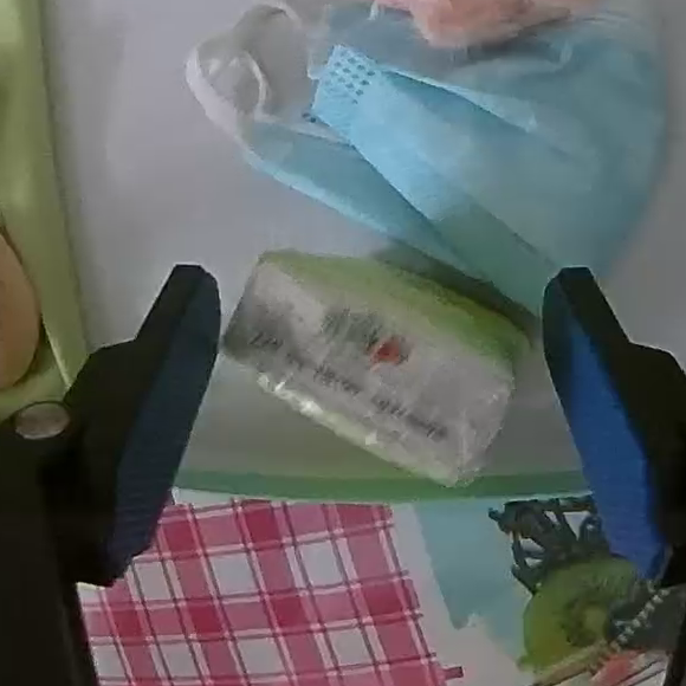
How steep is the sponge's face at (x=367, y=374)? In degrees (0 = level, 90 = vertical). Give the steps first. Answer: Normal (right, down, forward): x=-0.26, y=0.08, z=-0.96
Up: x=-0.28, y=0.06, z=-0.96
Result: 2°.
